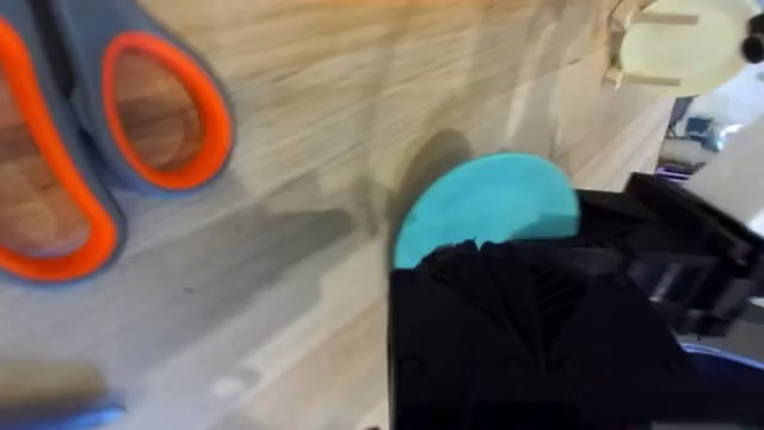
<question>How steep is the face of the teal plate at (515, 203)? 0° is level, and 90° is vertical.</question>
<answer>44 degrees</answer>
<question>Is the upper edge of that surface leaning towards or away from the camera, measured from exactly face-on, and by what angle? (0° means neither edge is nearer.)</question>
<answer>25 degrees towards</answer>
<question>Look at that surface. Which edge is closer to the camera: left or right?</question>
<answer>left</answer>
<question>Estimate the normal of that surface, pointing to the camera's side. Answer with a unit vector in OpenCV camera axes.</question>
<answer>x=0.10, y=0.42, z=-0.90</answer>
